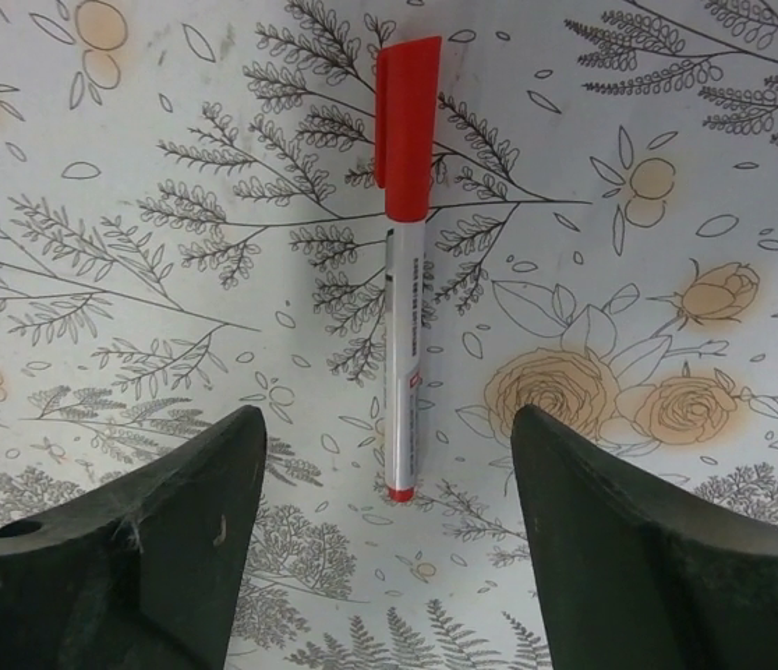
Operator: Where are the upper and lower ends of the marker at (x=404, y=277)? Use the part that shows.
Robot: (x=409, y=36) and (x=399, y=501)
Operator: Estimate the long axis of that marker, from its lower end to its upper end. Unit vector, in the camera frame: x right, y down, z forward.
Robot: (0.01, -0.85, -0.52)
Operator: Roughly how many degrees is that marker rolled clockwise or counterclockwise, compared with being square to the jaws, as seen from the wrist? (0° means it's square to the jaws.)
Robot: 1 degree clockwise
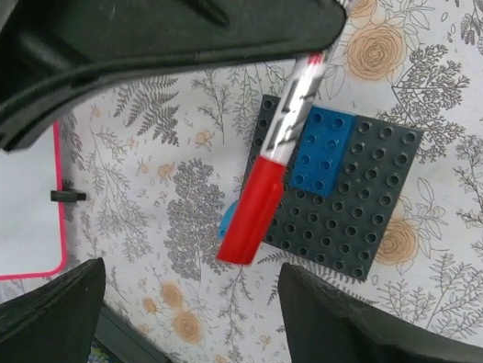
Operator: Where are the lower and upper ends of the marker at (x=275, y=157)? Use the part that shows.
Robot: (x=234, y=265) and (x=321, y=35)
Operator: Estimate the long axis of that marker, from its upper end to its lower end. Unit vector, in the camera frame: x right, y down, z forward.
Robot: (-0.33, 0.93, 0.12)
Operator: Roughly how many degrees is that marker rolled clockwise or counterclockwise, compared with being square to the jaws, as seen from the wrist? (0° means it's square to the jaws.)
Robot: 21 degrees clockwise
